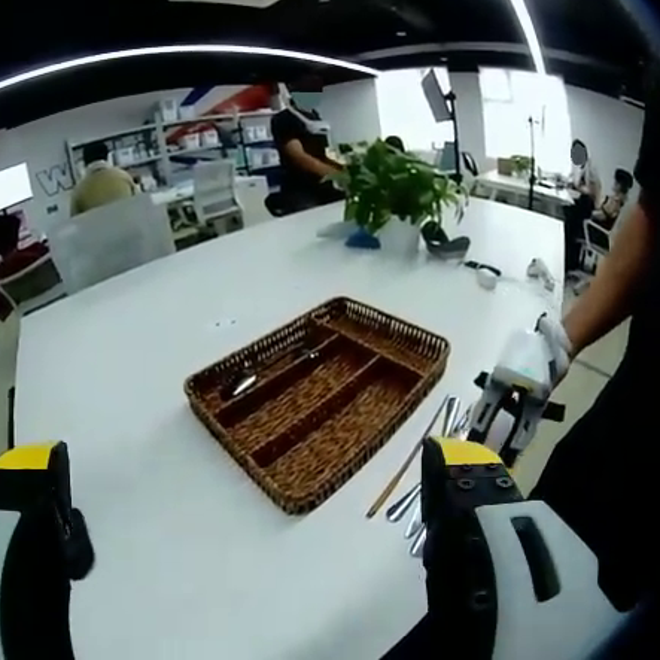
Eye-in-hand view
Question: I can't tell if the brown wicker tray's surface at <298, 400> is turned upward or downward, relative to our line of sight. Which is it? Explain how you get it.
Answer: Normal (right, down, forward): (0.00, -0.82, -0.58)
Result: upward

